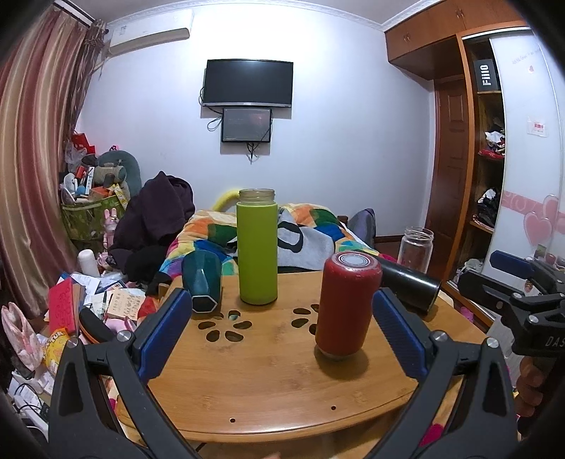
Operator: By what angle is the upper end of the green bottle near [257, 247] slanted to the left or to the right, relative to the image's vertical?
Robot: 0 degrees
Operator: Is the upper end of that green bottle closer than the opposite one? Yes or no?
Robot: Yes
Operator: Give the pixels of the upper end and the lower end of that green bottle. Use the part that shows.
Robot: [257, 188] and [257, 305]
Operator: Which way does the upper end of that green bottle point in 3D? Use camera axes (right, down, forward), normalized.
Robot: [0.04, -0.96, -0.27]
